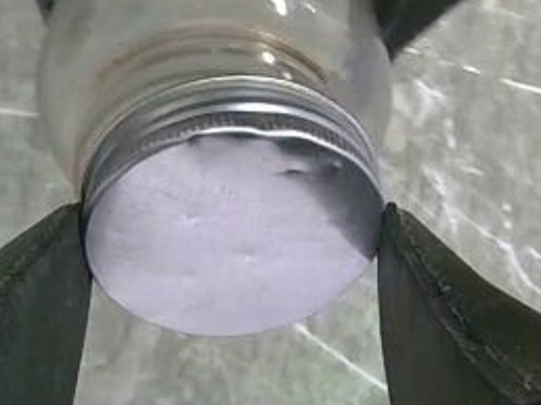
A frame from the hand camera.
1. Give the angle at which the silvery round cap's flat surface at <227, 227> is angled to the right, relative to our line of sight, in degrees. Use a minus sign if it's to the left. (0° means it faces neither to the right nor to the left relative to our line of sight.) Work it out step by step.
Normal (right, down, forward): x=0.13, y=0.65, z=-0.75
Result: 7
